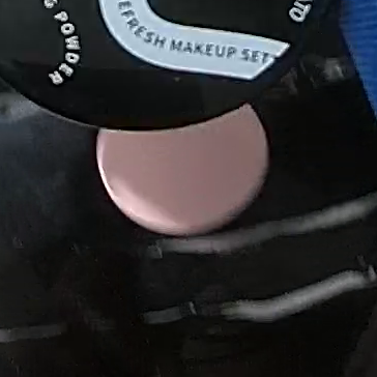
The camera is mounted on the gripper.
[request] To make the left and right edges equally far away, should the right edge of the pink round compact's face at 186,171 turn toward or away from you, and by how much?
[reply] turn it toward me by 7 deg
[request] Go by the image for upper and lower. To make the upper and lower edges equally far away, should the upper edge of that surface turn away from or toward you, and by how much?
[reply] turn it away from me by 3 deg
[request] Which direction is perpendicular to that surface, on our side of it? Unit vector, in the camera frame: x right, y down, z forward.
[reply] x=0.12, y=0.08, z=-0.99
